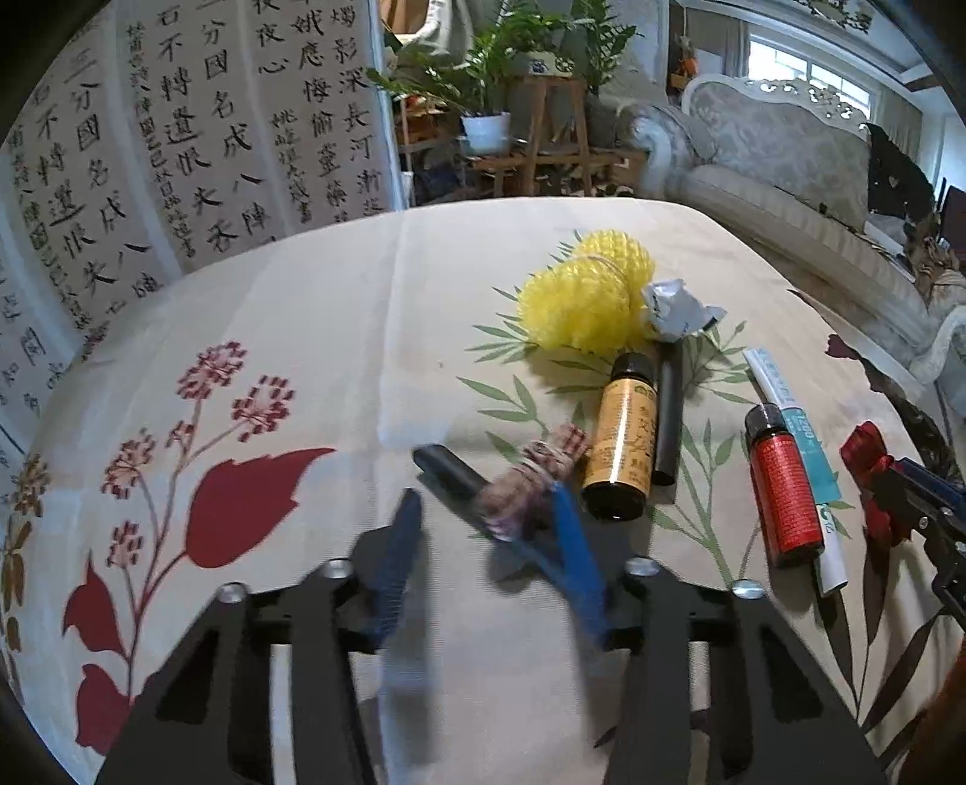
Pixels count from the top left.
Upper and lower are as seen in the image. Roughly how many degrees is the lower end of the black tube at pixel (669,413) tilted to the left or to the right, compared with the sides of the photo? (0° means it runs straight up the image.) 3 degrees to the left
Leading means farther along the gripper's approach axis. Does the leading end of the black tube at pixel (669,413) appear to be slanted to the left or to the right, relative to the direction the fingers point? to the right
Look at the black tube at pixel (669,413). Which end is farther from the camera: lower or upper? the upper end
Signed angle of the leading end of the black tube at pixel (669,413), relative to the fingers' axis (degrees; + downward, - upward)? -35
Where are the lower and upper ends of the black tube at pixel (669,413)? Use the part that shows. (663,486) and (671,340)
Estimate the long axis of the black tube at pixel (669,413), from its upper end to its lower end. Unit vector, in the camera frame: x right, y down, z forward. (-0.37, 0.70, -0.62)
